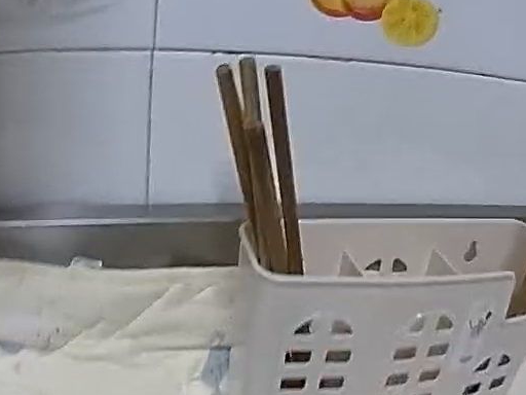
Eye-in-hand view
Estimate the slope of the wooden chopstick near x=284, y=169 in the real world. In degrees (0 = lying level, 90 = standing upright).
74°
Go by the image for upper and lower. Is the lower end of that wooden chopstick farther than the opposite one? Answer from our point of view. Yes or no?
yes
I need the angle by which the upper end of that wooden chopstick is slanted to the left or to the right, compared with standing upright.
12° to the left
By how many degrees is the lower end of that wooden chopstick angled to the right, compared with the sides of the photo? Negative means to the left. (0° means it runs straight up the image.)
6
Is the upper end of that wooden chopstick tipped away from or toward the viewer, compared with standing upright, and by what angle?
11° toward the viewer
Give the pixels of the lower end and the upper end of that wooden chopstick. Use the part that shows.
x=296, y=274 and x=272, y=65
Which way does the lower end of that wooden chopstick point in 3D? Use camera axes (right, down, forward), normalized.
x=0.11, y=0.83, z=0.54
